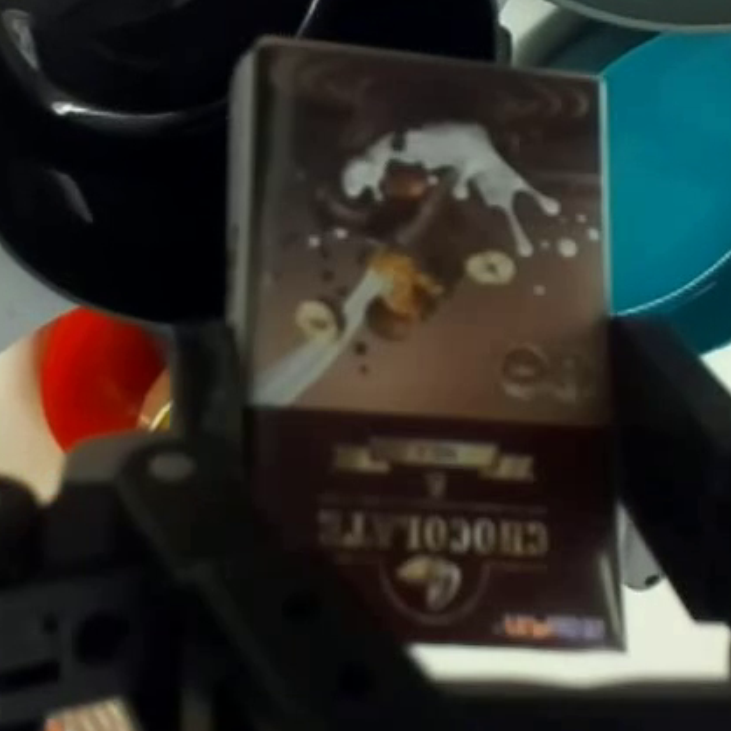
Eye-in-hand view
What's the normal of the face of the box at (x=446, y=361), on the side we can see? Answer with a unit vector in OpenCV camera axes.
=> (0.30, -0.16, -0.94)
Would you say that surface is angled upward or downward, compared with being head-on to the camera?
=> Up
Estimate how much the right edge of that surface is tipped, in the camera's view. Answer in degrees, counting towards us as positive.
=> -21
